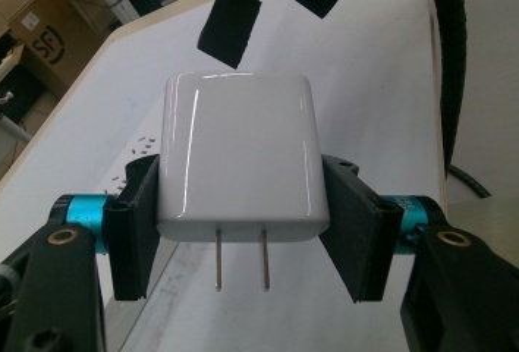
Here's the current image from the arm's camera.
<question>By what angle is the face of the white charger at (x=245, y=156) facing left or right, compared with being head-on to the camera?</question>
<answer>4° right</answer>
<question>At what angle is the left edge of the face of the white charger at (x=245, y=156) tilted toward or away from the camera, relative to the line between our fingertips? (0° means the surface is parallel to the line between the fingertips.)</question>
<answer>2° away</answer>
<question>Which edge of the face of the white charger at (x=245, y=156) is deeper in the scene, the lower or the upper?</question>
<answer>upper</answer>
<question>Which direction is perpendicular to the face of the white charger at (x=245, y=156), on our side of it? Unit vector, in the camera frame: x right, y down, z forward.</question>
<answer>[0.11, -0.42, -0.90]</answer>
